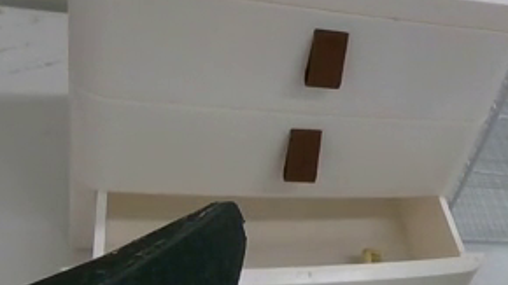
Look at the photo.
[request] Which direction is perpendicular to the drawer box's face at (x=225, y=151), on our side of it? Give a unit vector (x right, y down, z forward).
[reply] [0.05, 0.67, -0.74]
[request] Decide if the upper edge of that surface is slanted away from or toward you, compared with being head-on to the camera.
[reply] toward
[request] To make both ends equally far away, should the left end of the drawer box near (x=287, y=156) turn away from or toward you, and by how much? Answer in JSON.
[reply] {"turn": "away", "degrees": 12}
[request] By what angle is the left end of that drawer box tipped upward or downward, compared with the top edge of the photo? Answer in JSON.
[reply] {"direction": "up", "degrees": 3}
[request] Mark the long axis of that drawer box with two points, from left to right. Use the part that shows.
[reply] (x=67, y=147) and (x=479, y=165)
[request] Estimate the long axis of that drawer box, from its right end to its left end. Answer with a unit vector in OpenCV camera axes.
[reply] [-0.99, -0.05, -0.15]
